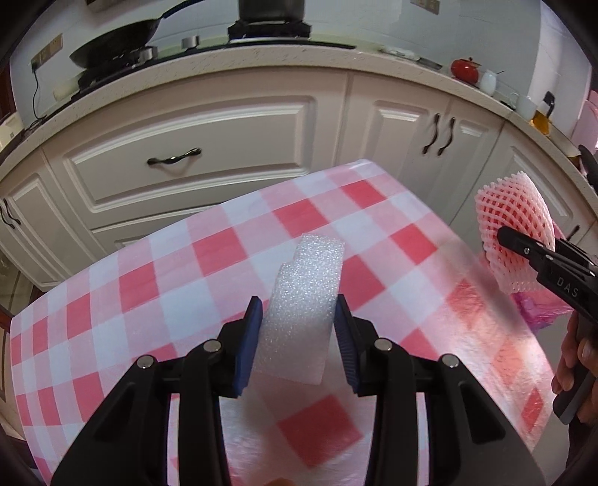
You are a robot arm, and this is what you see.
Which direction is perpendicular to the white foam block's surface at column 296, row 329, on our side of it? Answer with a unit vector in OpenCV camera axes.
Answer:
x=0.04, y=-0.34, z=-0.94
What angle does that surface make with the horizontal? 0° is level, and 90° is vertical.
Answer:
19 deg
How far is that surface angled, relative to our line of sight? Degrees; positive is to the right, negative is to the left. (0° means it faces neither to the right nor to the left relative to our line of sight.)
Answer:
2
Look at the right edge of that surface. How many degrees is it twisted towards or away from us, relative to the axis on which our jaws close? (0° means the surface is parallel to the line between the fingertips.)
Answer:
away from us by 1 deg
